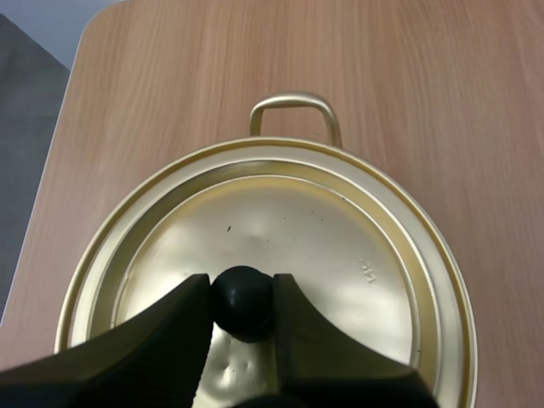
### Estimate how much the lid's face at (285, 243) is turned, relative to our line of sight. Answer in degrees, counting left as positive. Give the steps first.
Normal (right, down, forward): (-0.14, -0.33, -0.94)
Result: 6

